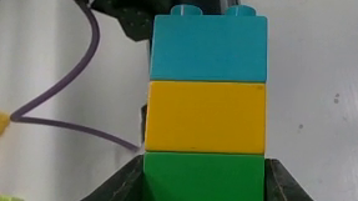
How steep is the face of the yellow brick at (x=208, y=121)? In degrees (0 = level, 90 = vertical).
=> 36 degrees
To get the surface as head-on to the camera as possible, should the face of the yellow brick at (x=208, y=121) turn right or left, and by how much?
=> turn it 3 degrees right
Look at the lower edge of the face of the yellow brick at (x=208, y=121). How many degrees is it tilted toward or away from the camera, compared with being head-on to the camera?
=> 11 degrees toward the camera
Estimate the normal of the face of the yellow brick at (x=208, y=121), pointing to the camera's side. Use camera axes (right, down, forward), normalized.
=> (-0.11, -0.23, -0.97)
